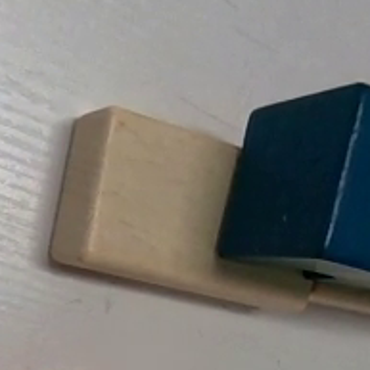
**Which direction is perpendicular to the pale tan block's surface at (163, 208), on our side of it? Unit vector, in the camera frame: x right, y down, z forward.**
[0.58, -0.04, -0.82]

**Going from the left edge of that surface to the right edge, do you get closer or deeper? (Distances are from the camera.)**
Deeper

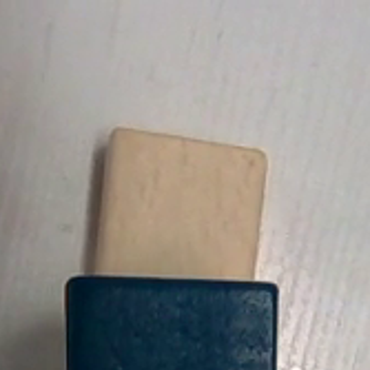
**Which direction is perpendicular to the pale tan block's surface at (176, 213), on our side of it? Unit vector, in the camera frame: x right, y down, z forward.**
[0.14, -0.24, -0.96]

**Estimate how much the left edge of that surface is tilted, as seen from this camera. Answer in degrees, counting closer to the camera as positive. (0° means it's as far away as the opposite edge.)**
8

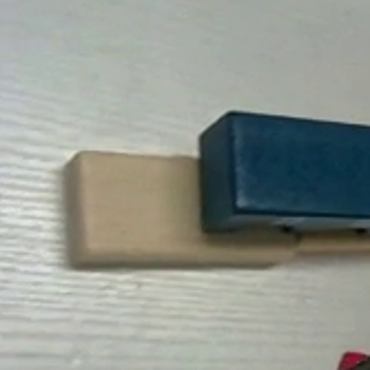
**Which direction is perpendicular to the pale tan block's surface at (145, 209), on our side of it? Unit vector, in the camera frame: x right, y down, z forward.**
[0.29, -0.20, -0.94]

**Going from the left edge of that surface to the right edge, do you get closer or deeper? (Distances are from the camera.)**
Deeper

